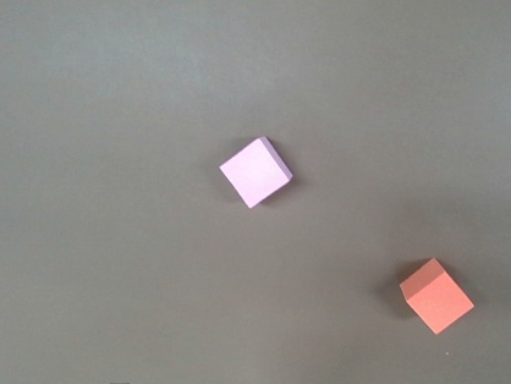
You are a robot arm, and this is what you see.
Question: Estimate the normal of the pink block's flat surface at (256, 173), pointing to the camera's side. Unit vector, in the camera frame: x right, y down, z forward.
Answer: (-0.15, 0.15, -0.98)

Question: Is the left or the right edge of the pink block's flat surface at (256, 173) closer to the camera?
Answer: right

